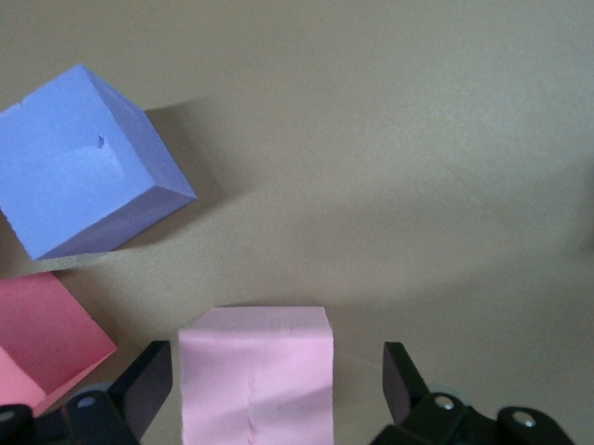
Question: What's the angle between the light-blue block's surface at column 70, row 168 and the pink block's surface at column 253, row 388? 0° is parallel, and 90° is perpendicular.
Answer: 1°.

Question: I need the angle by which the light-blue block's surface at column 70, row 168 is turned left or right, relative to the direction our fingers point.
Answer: Right by 1°.

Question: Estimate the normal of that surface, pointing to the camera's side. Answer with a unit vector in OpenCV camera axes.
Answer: (0.01, -0.02, -1.00)

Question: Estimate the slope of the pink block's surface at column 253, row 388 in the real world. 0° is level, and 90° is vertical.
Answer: 1°.

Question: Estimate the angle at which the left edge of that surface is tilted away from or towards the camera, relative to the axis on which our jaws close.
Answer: Towards by 1°.

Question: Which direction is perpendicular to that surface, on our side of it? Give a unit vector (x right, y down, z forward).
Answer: (0.00, -0.04, -1.00)

